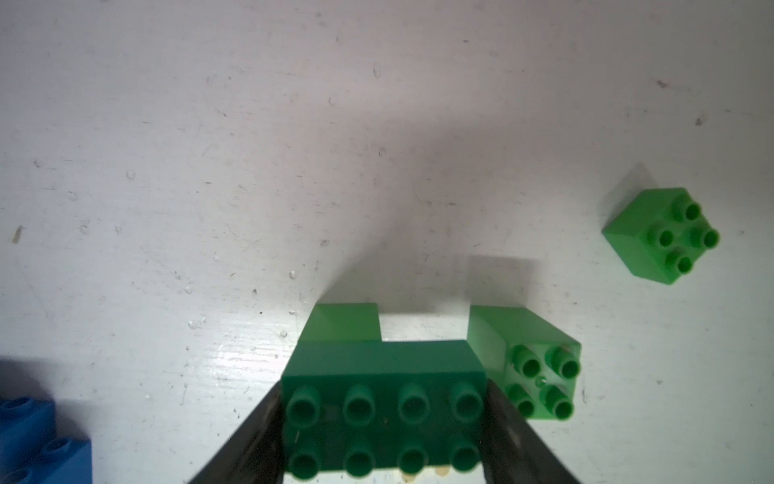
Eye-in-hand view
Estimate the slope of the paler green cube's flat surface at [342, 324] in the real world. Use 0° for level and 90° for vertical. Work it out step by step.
Normal (right, down, forward): [0.04, -0.99, -0.12]
Up: [0.10, 0.14, -0.99]
Result: 89°.
